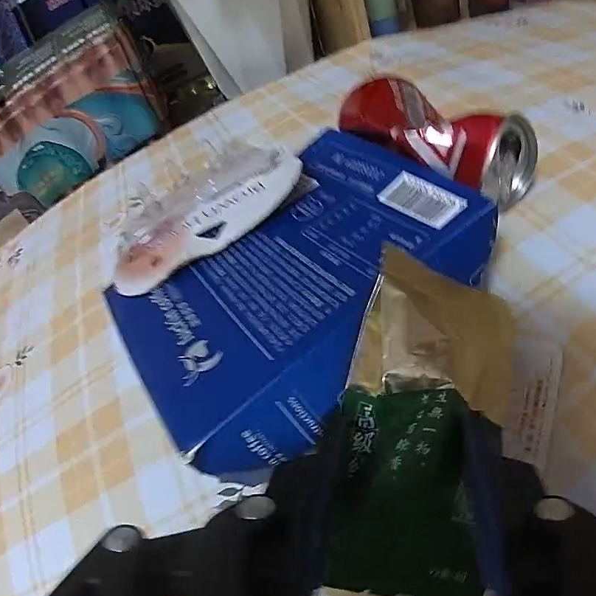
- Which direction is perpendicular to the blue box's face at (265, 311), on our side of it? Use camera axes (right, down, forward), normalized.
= (-0.30, -0.66, -0.69)
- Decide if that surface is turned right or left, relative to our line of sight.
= left
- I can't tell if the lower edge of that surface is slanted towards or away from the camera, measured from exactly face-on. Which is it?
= towards
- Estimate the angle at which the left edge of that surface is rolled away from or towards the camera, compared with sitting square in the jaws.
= away by 8 degrees
